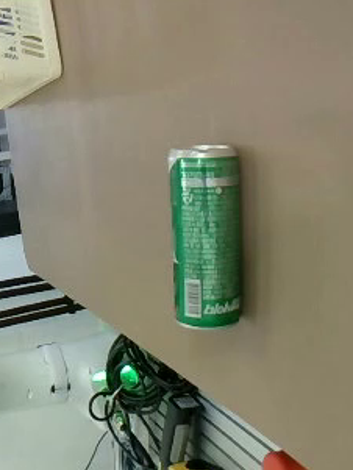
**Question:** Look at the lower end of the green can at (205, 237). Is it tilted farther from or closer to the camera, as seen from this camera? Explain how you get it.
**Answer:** Ends: lower (204, 328); upper (202, 145)
Axis, upper to lower (right, down, forward): x=0.02, y=0.98, z=0.19
Result: Farther from the camera.

